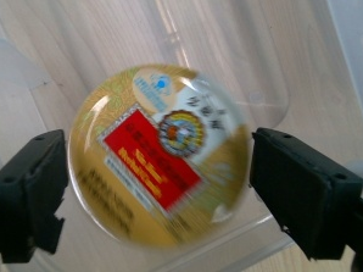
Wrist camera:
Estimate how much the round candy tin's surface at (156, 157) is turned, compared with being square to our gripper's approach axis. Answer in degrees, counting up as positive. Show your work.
Normal (right, down, forward): [0.19, -0.01, -0.98]
Fingers: [-0.16, -0.34, 0.93]
Result: 21
